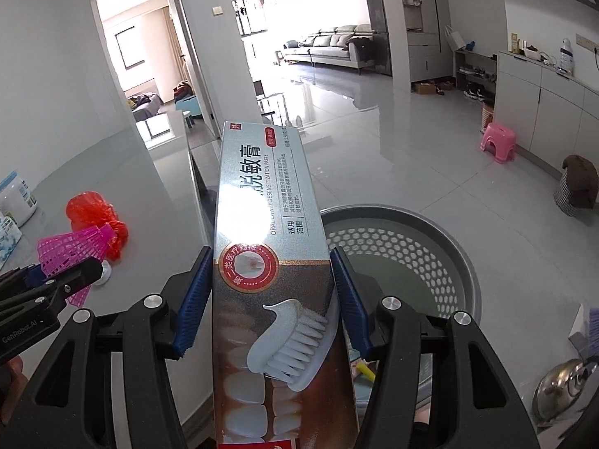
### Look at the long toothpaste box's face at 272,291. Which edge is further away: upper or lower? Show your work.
Normal (right, down, forward): [0.14, -0.50, -0.85]
Result: The upper edge.

